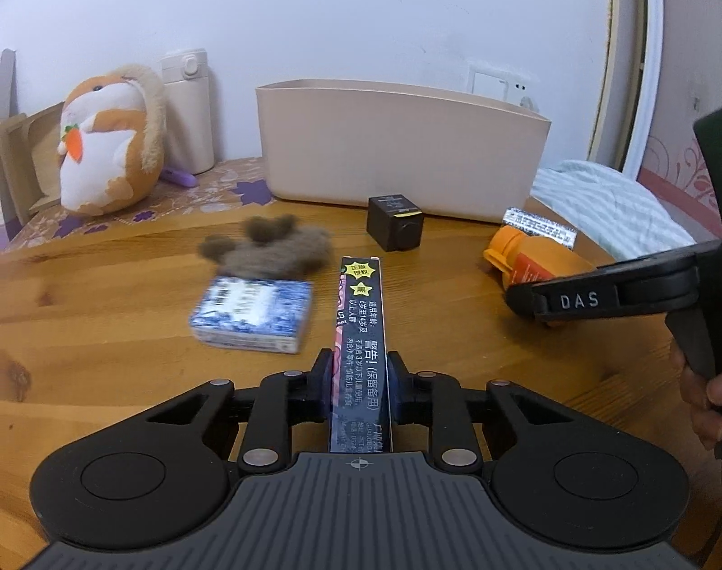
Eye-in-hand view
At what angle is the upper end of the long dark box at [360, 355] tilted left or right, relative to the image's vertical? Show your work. Ends: upper [358, 256]; lower [362, 453]
Result: Left by 1 deg.
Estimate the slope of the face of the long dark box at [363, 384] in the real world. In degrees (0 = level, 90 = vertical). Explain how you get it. Normal (right, down, forward): (0.01, -0.77, -0.64)
Up: (0.06, -0.79, -0.61)
Result: 4 deg.
